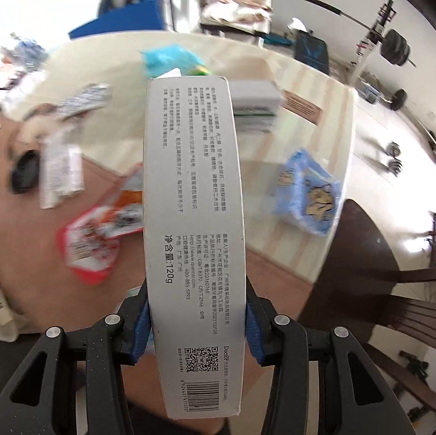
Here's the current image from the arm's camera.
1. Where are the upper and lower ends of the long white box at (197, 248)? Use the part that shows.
(191, 76) and (202, 418)
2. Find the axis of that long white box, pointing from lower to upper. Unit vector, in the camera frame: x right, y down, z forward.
[-0.04, -1.00, 0.06]
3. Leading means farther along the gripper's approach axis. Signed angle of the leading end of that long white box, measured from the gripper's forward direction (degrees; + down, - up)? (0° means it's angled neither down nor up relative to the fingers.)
-74
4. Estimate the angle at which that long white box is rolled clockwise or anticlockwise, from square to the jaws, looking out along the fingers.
2 deg anticlockwise
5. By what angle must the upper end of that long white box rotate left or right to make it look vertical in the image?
Turn it 2 deg right
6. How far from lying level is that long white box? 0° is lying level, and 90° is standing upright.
10 deg
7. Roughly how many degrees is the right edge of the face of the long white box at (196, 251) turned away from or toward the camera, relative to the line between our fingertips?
0 deg
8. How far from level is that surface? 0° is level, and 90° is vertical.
11 deg
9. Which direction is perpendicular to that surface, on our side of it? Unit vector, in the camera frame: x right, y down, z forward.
[0.11, -0.06, -0.99]
